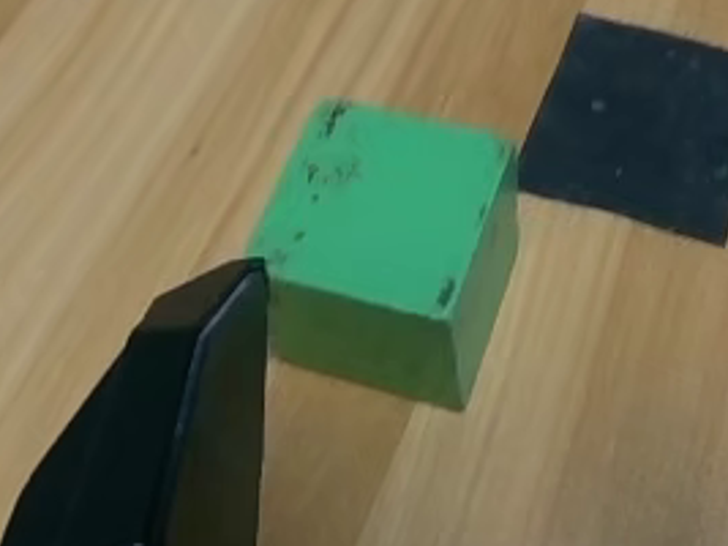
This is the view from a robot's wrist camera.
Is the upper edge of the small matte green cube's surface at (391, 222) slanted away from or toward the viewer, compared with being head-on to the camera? Away from the viewer.
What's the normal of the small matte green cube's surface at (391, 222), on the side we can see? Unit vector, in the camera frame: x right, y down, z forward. x=-0.11, y=-0.47, z=-0.87
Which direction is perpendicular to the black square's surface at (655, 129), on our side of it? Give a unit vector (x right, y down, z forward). x=-0.09, y=-0.49, z=-0.87
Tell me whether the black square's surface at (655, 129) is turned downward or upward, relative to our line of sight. Upward.
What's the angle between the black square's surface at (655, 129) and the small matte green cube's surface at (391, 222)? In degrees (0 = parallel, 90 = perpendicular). 2°.
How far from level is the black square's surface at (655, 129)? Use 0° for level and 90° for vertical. 1°.
